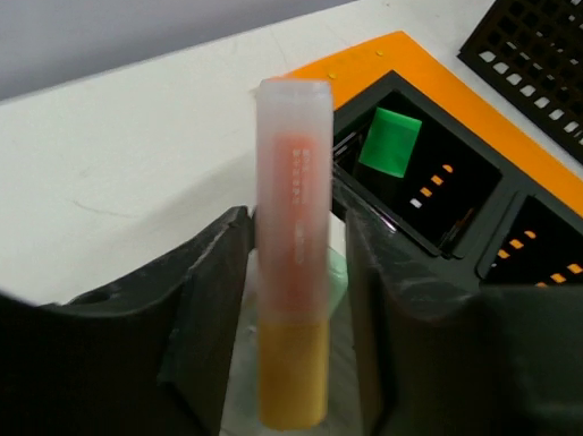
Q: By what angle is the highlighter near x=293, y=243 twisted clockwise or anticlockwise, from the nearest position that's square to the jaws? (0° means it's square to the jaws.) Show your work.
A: Ends: upper x=292, y=77; lower x=295, y=428
Axis, lower to upper (right, down, forward): x=-0.01, y=-0.97, z=-0.23
Fingers: x=0.03, y=-0.84, z=0.54
Result: 0°
